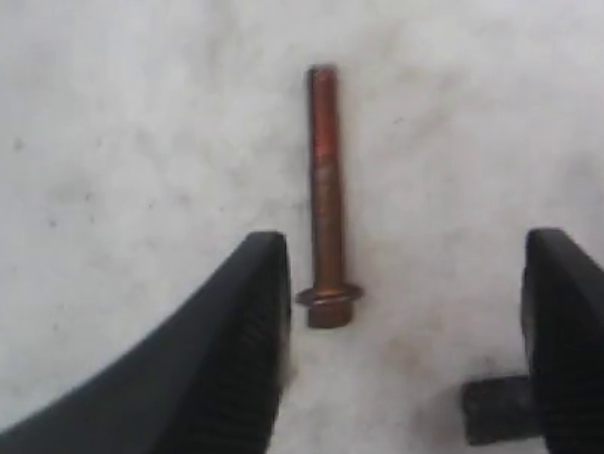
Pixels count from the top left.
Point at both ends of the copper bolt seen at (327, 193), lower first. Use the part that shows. (330, 328) and (323, 66)
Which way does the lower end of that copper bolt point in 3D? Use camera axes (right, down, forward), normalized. [0.05, 0.96, 0.29]
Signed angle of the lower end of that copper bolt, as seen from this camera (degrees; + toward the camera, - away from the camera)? -15
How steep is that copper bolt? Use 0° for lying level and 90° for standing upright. 5 deg
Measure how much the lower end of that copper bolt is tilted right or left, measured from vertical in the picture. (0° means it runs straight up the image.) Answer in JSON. {"direction": "right", "degrees": 2}
